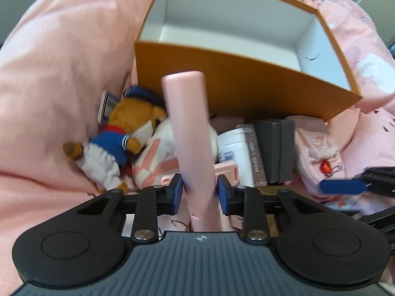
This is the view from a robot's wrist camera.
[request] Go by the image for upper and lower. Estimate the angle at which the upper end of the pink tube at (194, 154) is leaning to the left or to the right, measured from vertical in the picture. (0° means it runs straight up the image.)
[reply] Left by 9 degrees.
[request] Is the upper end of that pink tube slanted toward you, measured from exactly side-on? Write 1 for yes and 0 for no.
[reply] 1
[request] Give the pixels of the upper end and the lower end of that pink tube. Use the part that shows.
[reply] (182, 72) and (207, 234)
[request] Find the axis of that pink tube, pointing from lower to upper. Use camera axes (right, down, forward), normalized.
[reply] x=-0.13, y=-0.91, z=-0.38
